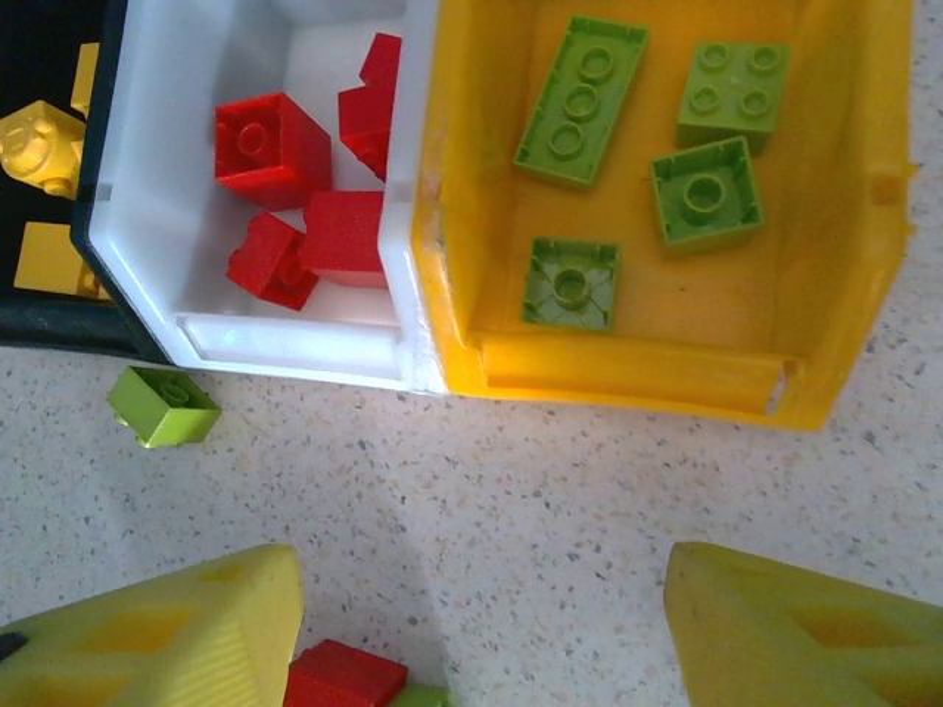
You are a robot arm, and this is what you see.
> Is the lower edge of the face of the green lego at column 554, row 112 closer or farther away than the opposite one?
Closer.
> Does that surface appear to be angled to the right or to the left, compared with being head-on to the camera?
Left.
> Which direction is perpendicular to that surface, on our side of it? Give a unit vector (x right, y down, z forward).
x=-0.26, y=-0.11, z=-0.96
